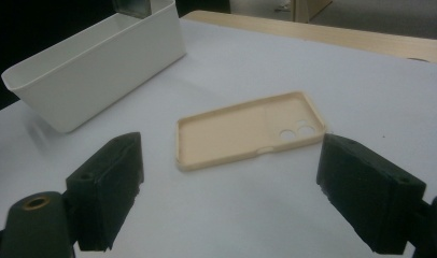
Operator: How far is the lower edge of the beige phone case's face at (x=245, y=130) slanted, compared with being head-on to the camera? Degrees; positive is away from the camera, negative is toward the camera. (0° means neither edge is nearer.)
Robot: -42
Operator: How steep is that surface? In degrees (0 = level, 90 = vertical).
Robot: 0 degrees
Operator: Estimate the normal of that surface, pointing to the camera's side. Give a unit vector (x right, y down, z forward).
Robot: [-0.18, -0.67, -0.72]
